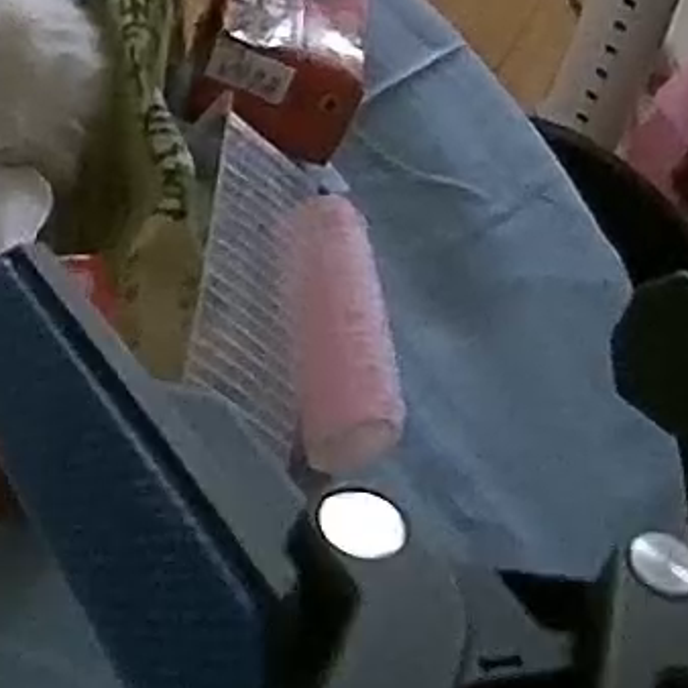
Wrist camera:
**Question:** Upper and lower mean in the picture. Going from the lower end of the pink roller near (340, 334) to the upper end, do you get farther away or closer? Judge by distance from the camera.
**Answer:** Farther away.

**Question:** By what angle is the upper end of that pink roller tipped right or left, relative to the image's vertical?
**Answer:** 6 degrees left.

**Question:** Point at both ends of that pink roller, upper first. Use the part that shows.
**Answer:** (321, 190) and (351, 479)

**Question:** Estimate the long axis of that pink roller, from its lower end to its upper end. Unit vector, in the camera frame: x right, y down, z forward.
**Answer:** (-0.14, -0.88, 0.45)

